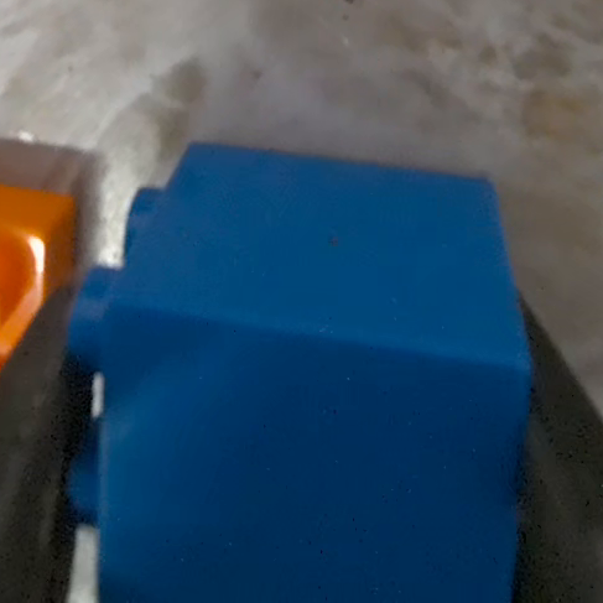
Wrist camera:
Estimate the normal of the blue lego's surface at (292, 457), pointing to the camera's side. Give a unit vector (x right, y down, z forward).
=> (-0.08, 0.47, -0.88)
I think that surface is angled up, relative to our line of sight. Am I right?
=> no
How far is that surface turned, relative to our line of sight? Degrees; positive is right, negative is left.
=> -6
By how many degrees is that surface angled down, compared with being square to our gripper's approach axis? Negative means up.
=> -25
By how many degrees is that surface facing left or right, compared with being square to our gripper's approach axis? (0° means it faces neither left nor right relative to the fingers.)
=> 7° left
